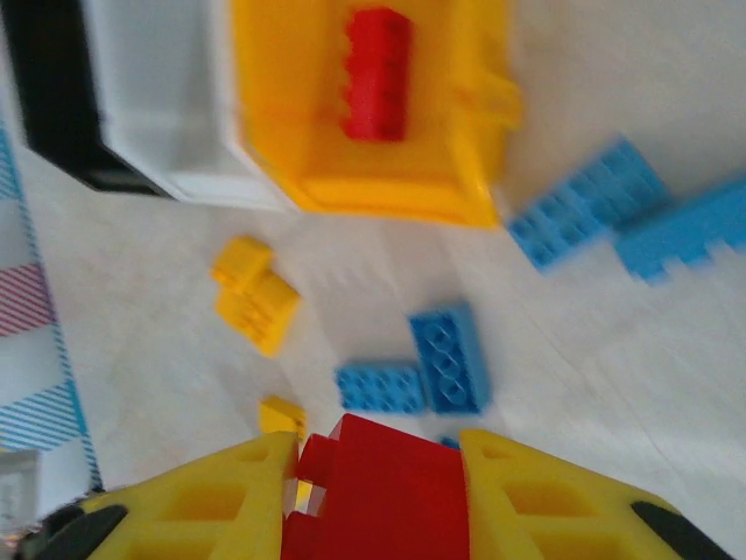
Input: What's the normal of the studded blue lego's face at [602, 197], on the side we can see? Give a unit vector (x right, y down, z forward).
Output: (-0.51, 0.19, -0.84)
